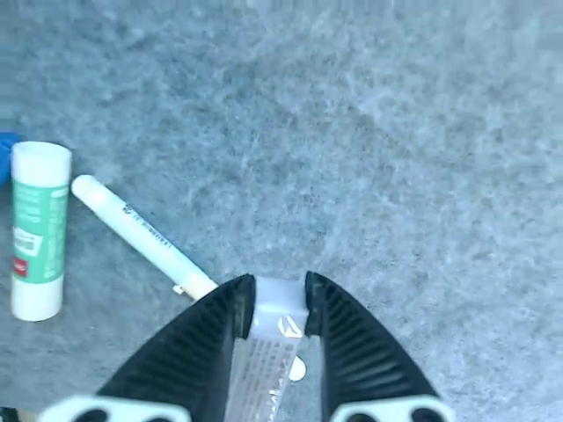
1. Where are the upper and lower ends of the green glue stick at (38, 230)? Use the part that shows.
(40, 141) and (37, 321)
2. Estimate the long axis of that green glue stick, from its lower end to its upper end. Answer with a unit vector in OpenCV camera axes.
(0.25, -0.89, -0.38)
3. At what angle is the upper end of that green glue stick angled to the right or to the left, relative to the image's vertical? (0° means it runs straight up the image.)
right by 1°
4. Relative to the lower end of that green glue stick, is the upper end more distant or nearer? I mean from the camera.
nearer
